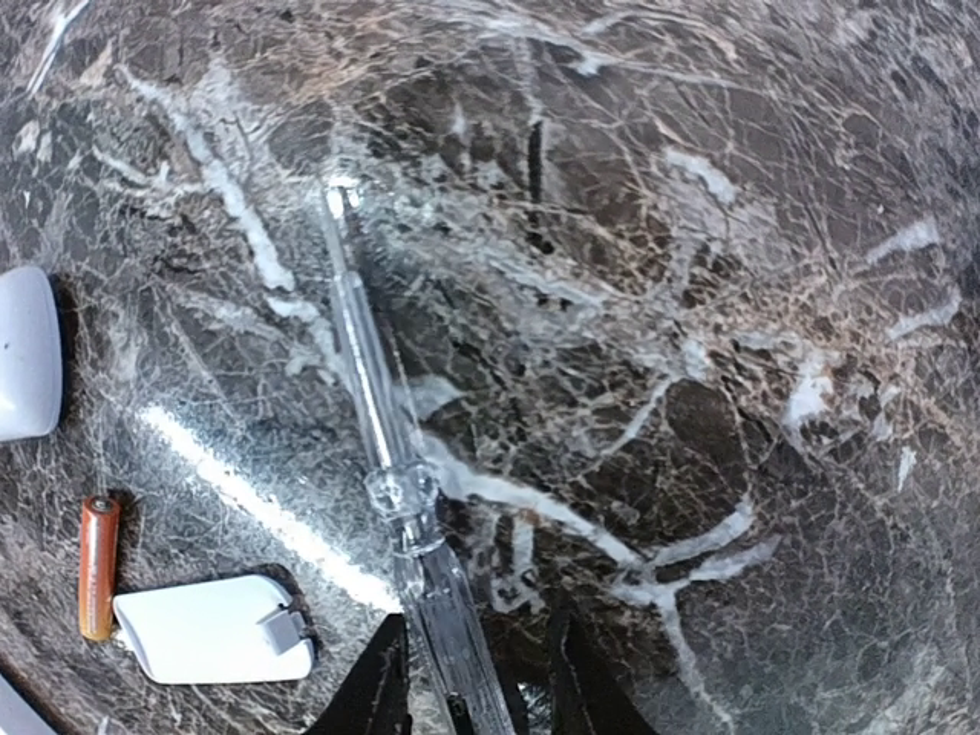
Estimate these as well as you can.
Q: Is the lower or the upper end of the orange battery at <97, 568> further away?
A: lower
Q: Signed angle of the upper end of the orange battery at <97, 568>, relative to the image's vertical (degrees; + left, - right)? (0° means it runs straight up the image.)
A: -3
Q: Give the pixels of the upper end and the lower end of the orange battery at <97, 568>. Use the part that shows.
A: <102, 497> and <96, 640>
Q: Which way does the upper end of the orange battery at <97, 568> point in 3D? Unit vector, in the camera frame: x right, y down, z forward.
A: x=0.34, y=-0.94, z=-0.08
